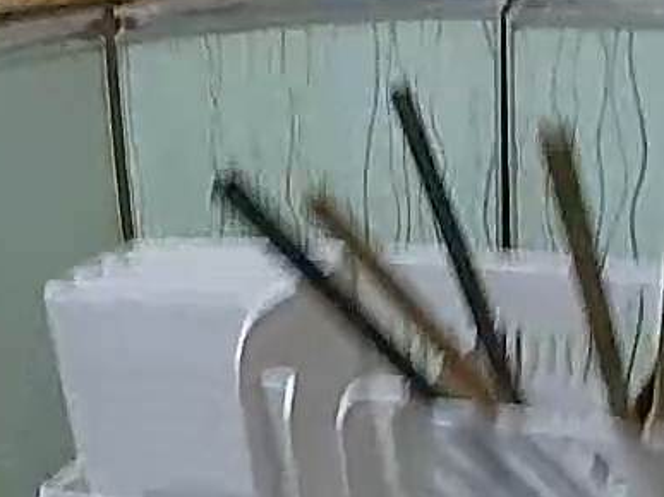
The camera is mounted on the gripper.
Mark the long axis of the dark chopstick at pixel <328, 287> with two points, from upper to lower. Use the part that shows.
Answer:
<220, 177> and <435, 399>
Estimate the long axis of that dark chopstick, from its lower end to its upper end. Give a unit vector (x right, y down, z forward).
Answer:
x=-0.64, y=-0.68, z=-0.36
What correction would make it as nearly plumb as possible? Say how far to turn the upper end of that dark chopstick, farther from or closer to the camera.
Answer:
Turn it farther from the camera by 12 degrees
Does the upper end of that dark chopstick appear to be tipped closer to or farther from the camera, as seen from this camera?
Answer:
Closer
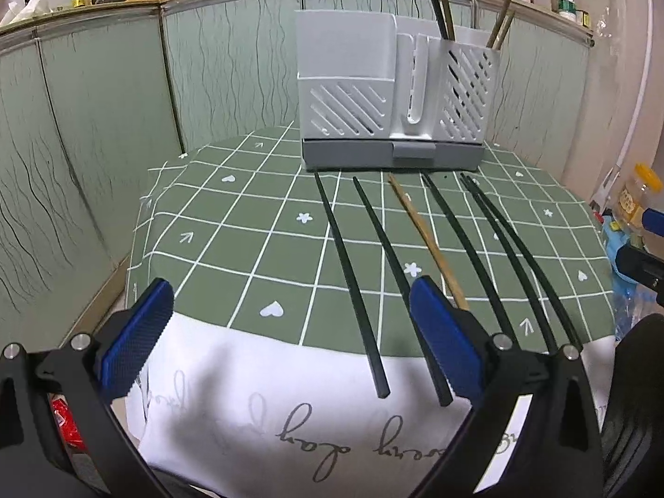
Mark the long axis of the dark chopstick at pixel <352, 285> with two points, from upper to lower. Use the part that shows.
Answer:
<315, 172> and <385, 397>
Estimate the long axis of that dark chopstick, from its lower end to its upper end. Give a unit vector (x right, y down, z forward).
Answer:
x=-0.21, y=-0.71, z=0.68
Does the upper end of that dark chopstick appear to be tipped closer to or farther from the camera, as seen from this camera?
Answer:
Farther
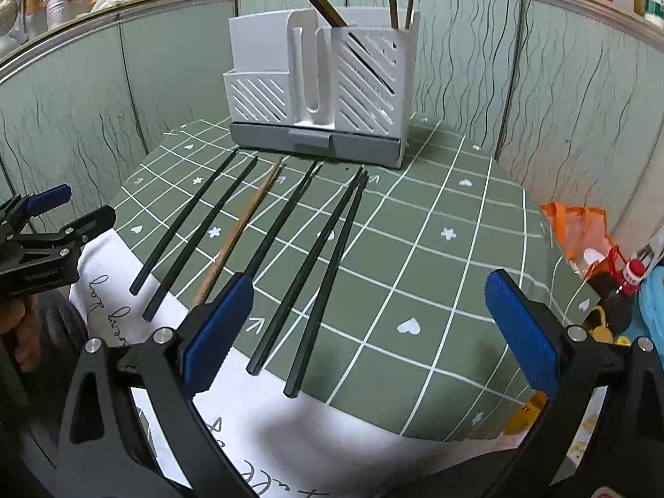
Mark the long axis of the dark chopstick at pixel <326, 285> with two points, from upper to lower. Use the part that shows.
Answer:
<366, 171> and <289, 397>
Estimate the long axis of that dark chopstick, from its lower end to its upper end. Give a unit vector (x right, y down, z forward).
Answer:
x=0.27, y=-0.73, z=0.62
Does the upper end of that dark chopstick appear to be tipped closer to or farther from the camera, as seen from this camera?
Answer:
Farther
